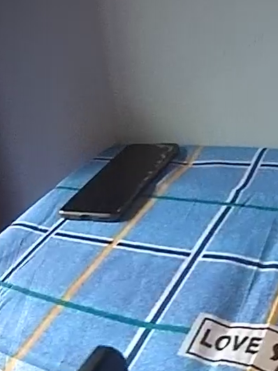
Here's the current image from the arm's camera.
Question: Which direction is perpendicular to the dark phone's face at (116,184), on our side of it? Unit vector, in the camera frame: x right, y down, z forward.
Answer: (-0.23, -0.87, -0.44)

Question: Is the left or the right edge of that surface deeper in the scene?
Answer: the left edge

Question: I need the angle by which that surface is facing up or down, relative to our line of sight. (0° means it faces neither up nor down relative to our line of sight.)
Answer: up by 64 deg

